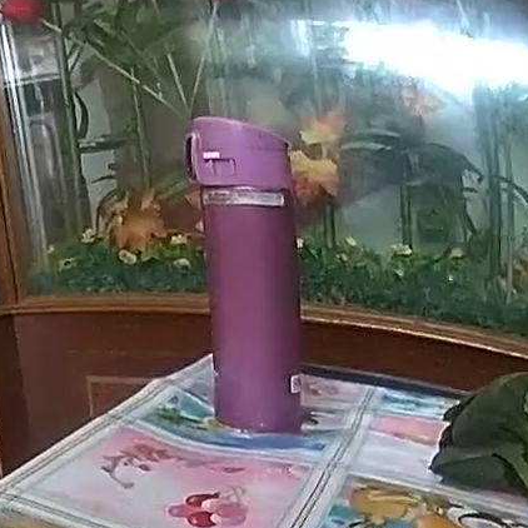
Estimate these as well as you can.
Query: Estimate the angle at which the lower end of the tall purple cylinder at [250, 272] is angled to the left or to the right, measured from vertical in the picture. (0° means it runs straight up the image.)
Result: right by 5 deg
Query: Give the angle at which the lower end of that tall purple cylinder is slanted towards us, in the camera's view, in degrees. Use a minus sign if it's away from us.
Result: -5
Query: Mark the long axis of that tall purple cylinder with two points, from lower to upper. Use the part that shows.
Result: [259, 431] and [232, 118]
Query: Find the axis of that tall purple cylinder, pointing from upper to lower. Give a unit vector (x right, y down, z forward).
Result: x=0.02, y=1.00, z=0.08
